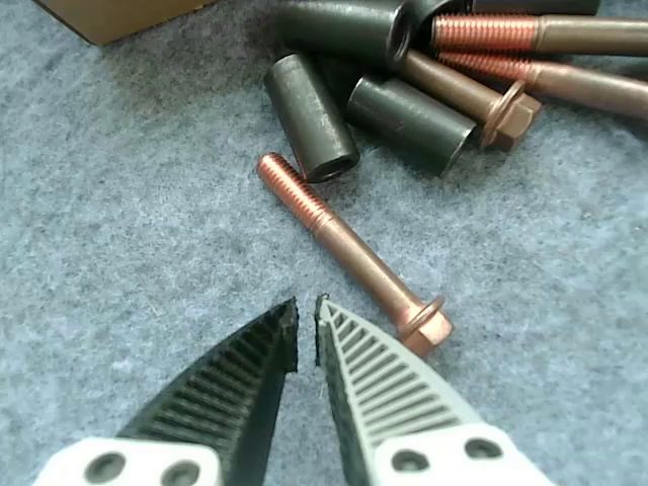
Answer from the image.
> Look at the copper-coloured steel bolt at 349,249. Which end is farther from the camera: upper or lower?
upper
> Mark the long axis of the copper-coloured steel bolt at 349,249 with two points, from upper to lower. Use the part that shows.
261,157 and 440,343
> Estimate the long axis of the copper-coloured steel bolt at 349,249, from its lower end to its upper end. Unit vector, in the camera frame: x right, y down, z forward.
(-0.66, -0.70, 0.27)
